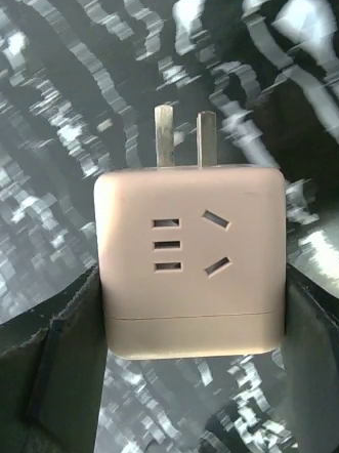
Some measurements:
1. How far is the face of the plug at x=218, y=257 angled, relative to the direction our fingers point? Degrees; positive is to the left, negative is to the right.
1
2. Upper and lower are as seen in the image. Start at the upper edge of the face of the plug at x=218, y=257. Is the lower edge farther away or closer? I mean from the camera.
farther away
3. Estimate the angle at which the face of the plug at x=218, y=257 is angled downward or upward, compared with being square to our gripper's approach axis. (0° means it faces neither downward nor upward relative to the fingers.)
upward by 42°
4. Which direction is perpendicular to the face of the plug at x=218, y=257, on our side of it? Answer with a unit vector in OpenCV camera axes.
(-0.09, 0.16, -0.98)
